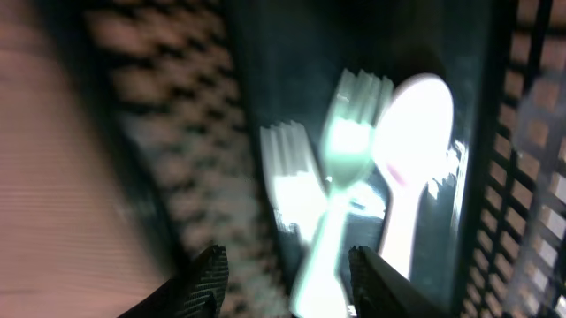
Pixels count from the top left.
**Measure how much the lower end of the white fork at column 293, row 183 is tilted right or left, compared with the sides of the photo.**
15° right

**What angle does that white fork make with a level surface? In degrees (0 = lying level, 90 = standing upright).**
0°

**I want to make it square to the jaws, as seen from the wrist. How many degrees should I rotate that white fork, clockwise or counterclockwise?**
Turn it 14° clockwise

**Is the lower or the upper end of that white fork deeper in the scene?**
The lower end

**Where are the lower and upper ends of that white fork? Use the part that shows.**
column 310, row 245 and column 277, row 123

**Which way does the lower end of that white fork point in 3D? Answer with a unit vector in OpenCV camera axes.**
x=0.24, y=0.88, z=0.41

